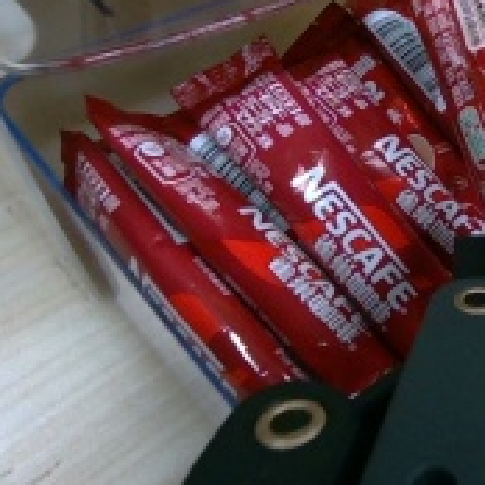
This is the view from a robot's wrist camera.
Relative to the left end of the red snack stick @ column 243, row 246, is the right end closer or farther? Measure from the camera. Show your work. Ends: right column 379, row 382; left column 92, row 95
Axis, left to right (right, down, forward): (0.66, 0.70, -0.27)
Result: Closer
